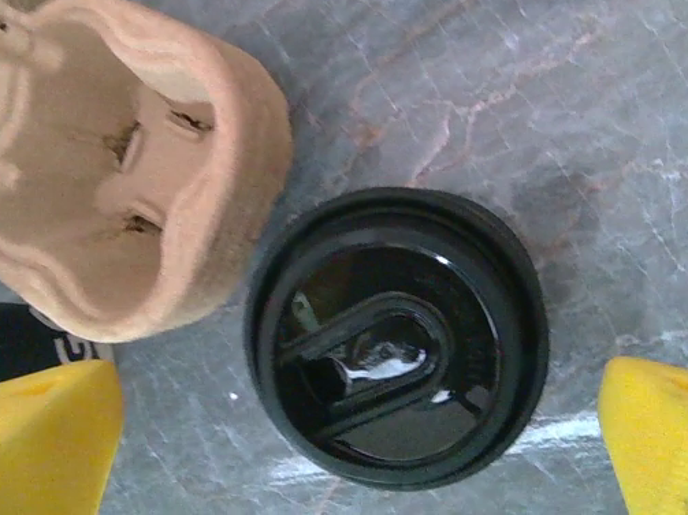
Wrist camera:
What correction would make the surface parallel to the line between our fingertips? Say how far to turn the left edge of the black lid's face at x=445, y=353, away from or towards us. Turn it towards us by 11 degrees.
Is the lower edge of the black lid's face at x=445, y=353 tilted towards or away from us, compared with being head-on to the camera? Away.
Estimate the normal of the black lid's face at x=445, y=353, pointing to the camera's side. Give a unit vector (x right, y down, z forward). [-0.22, 0.15, -0.96]
